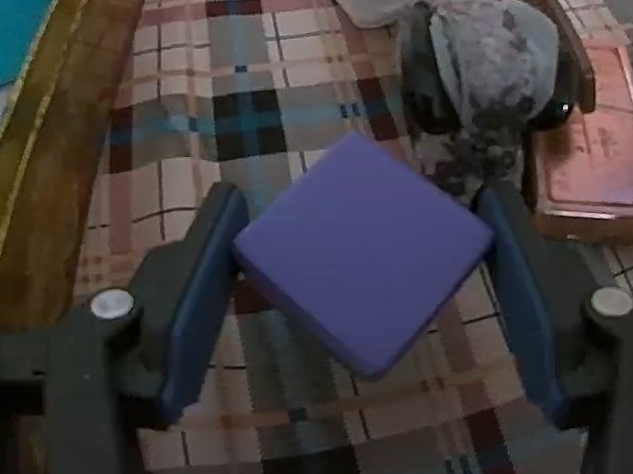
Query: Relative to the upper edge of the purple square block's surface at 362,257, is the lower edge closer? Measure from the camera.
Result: yes
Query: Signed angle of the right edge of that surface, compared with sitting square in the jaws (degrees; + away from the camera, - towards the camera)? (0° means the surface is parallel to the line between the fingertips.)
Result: -1
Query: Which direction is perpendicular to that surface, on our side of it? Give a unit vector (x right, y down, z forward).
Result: (-0.07, -0.38, -0.92)
